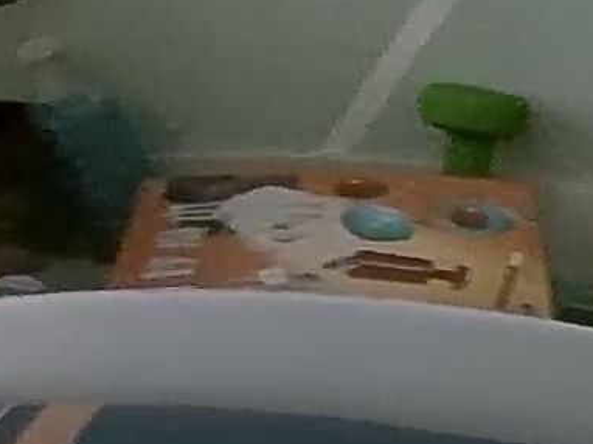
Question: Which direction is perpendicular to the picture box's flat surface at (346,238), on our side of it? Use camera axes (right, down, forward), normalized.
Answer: x=-0.08, y=-0.83, z=-0.55

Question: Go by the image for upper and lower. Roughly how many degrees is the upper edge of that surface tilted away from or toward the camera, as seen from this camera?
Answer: away by 56°

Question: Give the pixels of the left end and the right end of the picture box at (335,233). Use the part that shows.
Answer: (108,239) and (561,252)

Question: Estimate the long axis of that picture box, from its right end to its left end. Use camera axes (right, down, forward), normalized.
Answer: x=-0.99, y=0.00, z=0.13

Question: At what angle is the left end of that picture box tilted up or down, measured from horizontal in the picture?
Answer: up by 2°

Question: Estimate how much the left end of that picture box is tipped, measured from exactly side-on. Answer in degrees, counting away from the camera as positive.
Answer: 6

